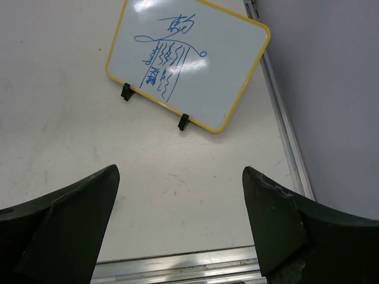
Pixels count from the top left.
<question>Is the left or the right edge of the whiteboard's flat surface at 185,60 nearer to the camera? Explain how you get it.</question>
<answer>Normal (right, down, forward): [-0.33, 0.19, -0.92]
Result: right</answer>
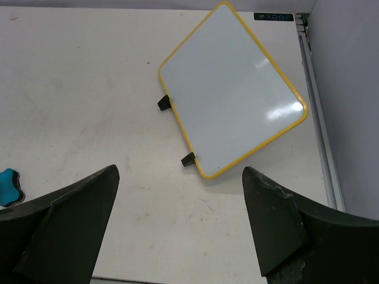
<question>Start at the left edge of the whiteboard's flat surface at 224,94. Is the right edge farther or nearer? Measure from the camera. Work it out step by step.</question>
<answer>Normal (right, down, forward): [-0.63, -0.13, -0.76]
Result: nearer</answer>
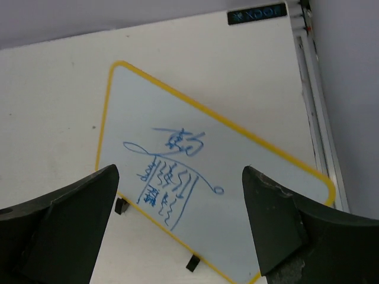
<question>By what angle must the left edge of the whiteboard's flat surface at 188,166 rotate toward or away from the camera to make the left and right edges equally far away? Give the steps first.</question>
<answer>Normal (right, down, forward): [-0.49, 0.32, -0.81]
Result: turn it 33 degrees toward the camera</answer>
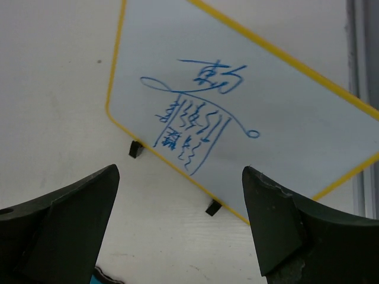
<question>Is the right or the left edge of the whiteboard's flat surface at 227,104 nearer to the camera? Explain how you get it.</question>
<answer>Normal (right, down, forward): [-0.48, 0.47, -0.74]
Result: right</answer>
